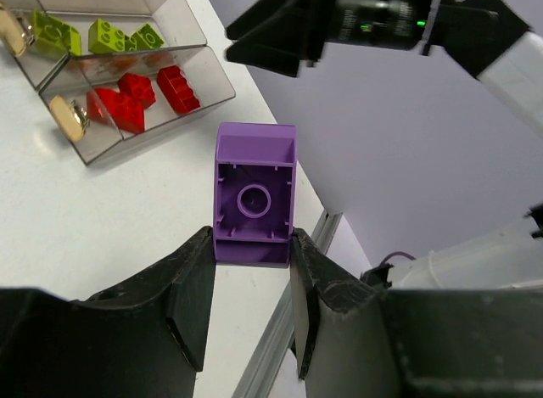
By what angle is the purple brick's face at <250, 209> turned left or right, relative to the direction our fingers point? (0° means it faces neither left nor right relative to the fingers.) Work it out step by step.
Normal (right, down, forward): [0.00, 0.11, -0.99]
Fingers: [0.00, -0.78, 0.63]
Result: 0°
